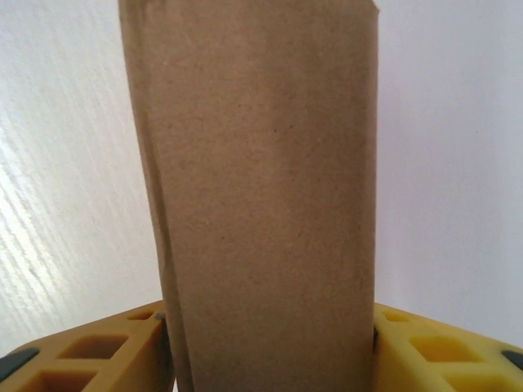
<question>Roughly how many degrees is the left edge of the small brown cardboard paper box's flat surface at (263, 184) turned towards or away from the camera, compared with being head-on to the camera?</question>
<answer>4° towards</answer>
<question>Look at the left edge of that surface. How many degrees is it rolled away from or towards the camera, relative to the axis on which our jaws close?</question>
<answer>4° towards</answer>
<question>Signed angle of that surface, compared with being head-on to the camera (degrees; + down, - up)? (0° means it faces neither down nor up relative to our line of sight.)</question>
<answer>10</answer>
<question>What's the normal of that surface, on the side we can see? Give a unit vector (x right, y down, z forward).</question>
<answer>(0.07, 0.21, -0.97)</answer>
